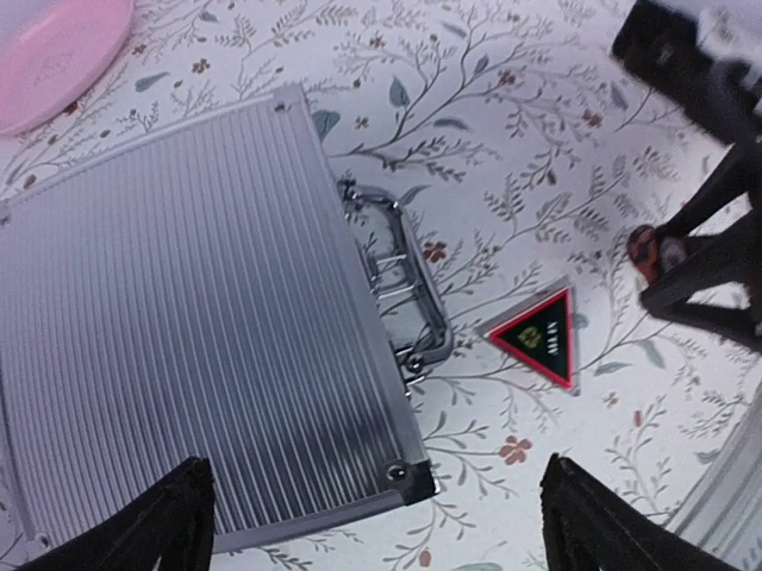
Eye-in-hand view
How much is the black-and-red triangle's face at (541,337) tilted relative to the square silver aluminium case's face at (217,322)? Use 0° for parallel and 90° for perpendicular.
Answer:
2 degrees
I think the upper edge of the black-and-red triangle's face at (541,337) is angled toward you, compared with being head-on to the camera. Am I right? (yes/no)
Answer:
no
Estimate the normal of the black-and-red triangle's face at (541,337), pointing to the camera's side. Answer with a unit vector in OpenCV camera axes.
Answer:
(0.03, -0.30, -0.95)
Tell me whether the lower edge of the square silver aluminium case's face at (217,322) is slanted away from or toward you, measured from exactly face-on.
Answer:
toward me
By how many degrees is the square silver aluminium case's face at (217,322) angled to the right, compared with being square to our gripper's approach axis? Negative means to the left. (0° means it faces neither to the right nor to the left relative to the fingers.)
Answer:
3
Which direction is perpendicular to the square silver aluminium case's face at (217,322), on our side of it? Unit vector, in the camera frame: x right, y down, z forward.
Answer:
(0.05, -0.27, -0.96)
